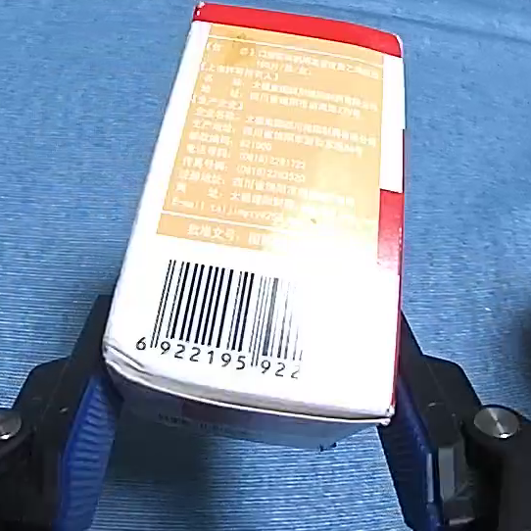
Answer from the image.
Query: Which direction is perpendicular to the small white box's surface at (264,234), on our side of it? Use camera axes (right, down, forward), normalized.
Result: [0.09, -0.35, -0.93]
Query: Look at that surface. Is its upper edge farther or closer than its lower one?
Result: Farther.
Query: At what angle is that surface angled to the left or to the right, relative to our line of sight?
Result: 5° right.
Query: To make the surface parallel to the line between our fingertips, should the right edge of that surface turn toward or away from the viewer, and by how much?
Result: Turn it 2° toward the viewer.
